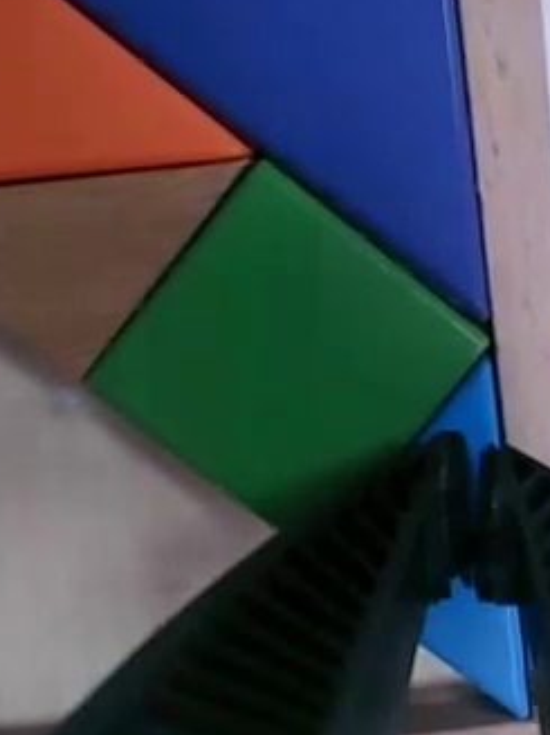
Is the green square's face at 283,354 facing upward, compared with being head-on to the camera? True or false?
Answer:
false
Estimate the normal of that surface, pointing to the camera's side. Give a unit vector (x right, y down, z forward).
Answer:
x=-0.18, y=0.16, z=-0.97
